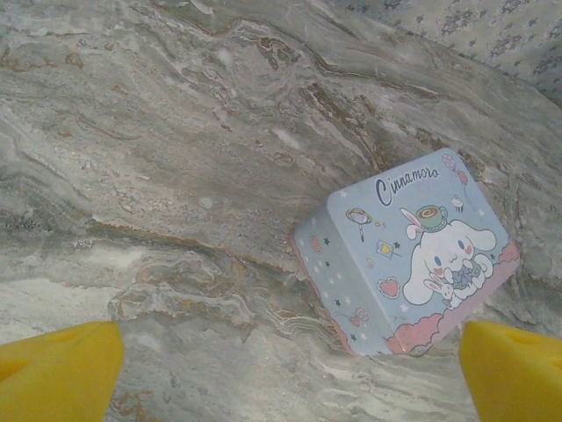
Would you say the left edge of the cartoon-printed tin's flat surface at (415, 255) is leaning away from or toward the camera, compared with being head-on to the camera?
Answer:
Toward the camera
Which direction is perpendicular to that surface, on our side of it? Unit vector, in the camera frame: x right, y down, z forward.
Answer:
x=0.42, y=-0.37, z=-0.83
